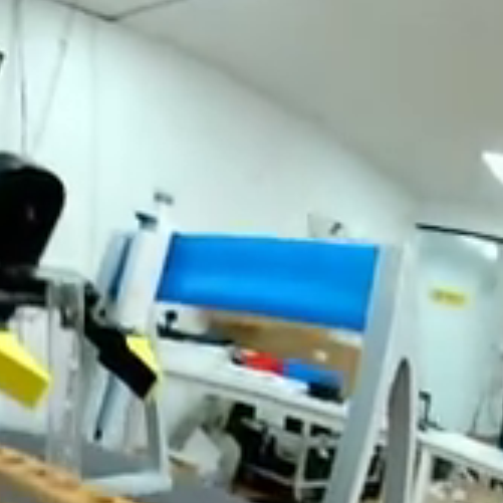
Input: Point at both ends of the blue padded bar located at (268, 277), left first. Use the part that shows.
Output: (158, 264) and (376, 298)
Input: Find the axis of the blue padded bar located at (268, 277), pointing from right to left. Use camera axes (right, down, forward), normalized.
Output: (-0.80, -0.05, 0.60)
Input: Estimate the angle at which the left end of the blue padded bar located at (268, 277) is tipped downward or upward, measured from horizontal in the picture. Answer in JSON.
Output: {"direction": "up", "degrees": 9}
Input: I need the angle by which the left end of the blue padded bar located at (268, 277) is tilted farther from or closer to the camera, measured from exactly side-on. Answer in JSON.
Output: {"direction": "farther", "degrees": 37}
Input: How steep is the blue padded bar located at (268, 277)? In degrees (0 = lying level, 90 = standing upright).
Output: 2°
